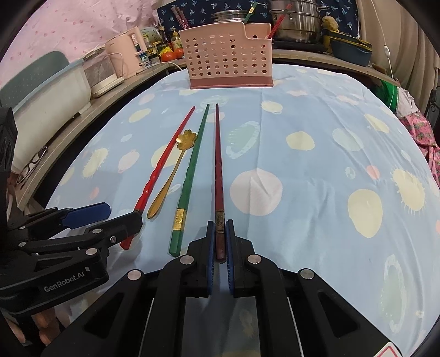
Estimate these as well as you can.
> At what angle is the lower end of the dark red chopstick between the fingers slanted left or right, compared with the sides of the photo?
Right by 1 deg.
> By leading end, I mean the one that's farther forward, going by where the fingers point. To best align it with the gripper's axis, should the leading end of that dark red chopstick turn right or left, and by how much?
Turn it right by 2 deg.
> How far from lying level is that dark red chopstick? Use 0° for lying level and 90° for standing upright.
3 deg.
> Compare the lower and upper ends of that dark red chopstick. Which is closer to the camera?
The lower end.
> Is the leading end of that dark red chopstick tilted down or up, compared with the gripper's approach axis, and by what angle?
Up by 34 deg.
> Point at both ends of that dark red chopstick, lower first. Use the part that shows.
220,262 and 217,103
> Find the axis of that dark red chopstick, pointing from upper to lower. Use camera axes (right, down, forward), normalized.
[0.02, 0.73, -0.68]
